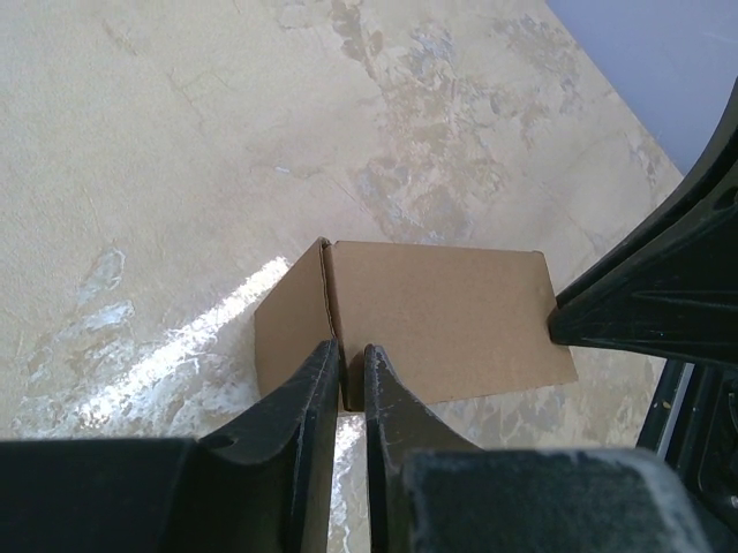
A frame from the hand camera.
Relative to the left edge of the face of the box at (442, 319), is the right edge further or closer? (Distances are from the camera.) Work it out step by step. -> Normal (right, down, forward): [0.43, -0.32, -0.84]
Result: further
